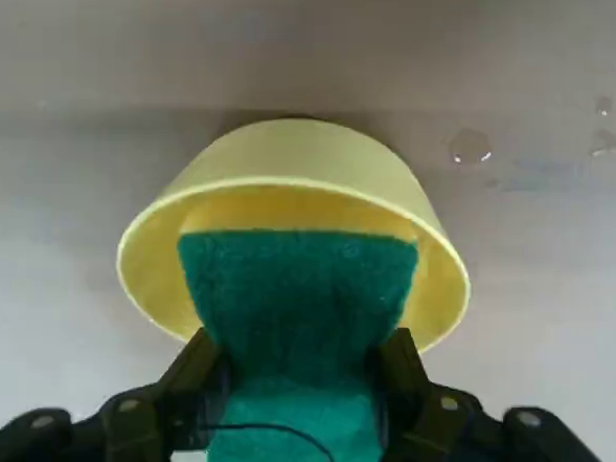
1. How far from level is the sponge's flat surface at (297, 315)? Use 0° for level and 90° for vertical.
26 degrees
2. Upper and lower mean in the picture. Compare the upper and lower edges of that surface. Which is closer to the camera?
upper
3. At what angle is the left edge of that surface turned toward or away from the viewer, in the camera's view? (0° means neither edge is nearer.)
away by 2 degrees
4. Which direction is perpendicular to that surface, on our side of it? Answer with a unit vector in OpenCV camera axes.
(-0.01, 0.41, -0.91)
